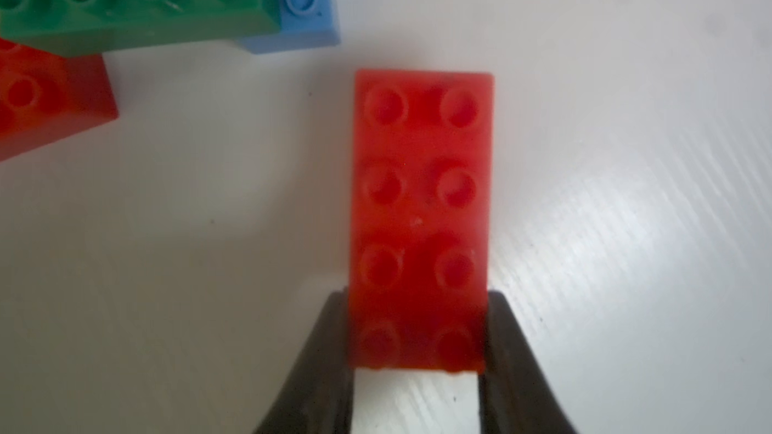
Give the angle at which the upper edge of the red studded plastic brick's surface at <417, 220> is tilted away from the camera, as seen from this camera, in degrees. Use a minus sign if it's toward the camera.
-12
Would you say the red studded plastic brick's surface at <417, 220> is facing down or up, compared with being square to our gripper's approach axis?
Up
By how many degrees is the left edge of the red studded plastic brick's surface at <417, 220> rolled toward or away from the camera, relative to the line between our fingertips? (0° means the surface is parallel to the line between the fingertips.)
1 deg toward
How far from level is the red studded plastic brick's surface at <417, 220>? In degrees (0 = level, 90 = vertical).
3 deg
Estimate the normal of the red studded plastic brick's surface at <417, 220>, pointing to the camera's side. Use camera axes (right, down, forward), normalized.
(-0.07, 0.19, -0.98)
